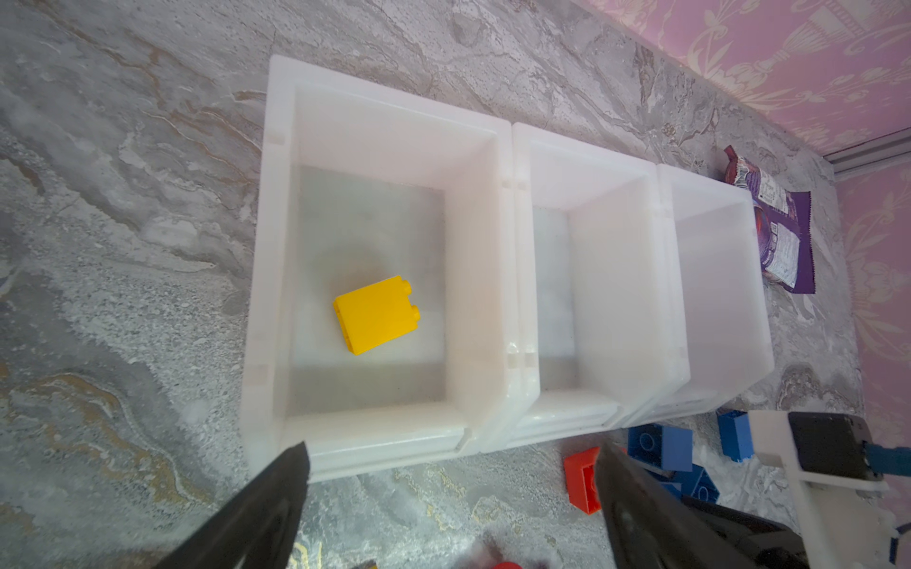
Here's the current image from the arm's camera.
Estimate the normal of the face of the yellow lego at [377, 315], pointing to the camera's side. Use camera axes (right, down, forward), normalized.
x=0.39, y=-0.13, z=-0.91
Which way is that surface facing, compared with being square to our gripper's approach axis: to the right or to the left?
Right
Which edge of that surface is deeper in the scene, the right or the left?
Right
